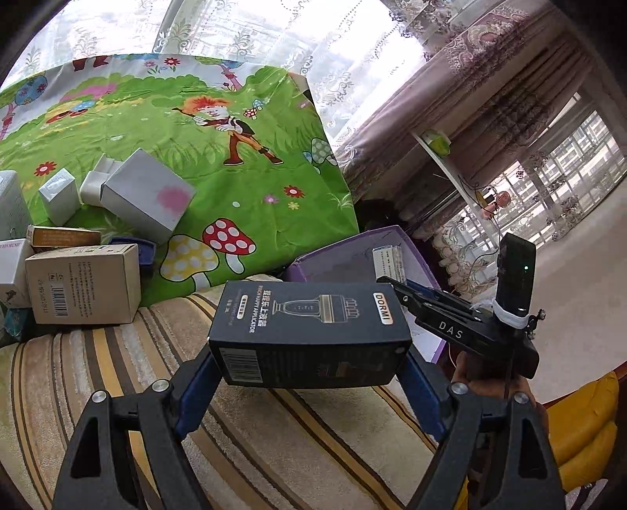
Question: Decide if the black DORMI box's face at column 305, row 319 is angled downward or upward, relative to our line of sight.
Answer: Up.

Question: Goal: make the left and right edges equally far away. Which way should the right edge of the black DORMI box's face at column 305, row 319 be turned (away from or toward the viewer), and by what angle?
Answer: Turn it toward the viewer by 5°.

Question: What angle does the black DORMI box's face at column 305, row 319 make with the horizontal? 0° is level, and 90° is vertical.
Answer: 31°.

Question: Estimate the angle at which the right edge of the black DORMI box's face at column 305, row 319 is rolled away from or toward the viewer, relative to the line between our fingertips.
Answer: Away by 3°.

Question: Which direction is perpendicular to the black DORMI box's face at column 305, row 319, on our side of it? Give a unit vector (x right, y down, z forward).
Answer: (0.08, -0.82, -0.57)

